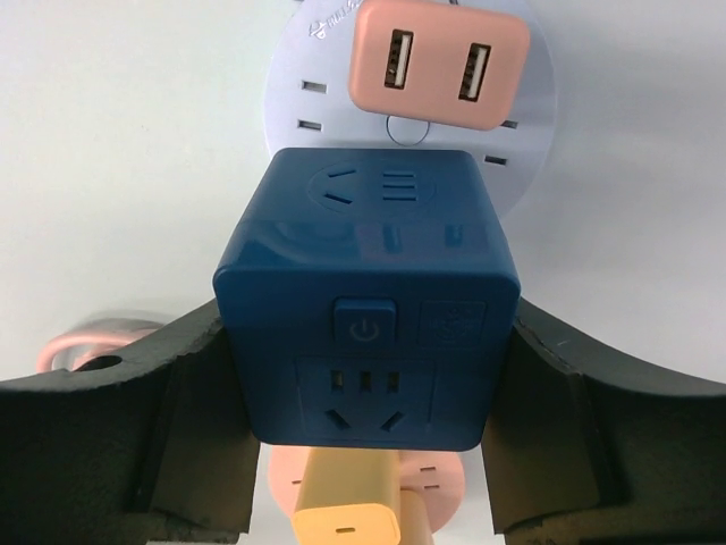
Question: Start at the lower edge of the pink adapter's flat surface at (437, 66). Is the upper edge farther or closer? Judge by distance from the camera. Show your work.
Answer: Normal (right, down, forward): [-0.05, 0.55, -0.83]
Result: Closer

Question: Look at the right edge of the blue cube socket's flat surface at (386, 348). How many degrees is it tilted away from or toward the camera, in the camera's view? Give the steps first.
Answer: Normal (right, down, forward): [-0.09, 0.53, -0.84]
Result: Toward by 3 degrees

